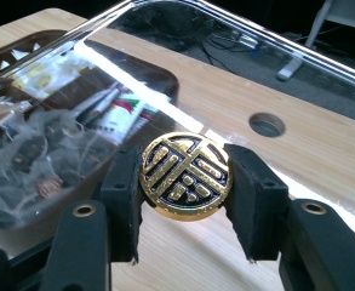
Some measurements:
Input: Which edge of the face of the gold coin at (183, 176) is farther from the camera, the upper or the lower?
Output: upper
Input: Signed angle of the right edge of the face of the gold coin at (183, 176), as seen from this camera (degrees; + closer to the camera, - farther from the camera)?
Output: 0
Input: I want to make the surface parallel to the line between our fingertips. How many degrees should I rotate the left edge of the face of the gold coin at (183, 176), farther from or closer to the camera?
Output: turn it 5 degrees closer to the camera
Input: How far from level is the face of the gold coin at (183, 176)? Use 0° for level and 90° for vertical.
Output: 12 degrees
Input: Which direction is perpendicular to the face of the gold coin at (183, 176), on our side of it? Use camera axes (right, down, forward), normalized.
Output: (-0.01, -0.51, -0.86)
